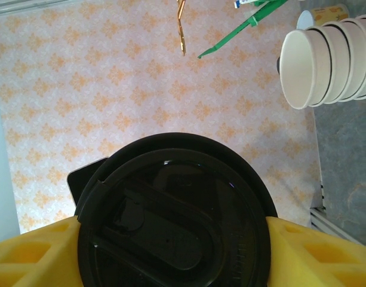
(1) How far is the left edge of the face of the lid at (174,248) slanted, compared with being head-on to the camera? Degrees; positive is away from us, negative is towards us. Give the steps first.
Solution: Normal (right, down, forward): x=0.00, y=-0.21, z=-0.98
Result: 2
